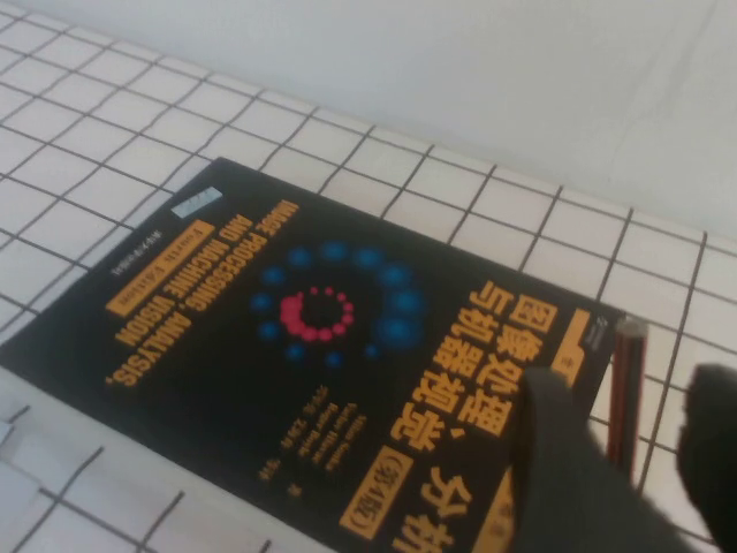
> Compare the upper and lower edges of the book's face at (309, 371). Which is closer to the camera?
lower
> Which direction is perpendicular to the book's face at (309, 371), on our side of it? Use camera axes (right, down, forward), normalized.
x=0.04, y=-0.68, z=-0.73
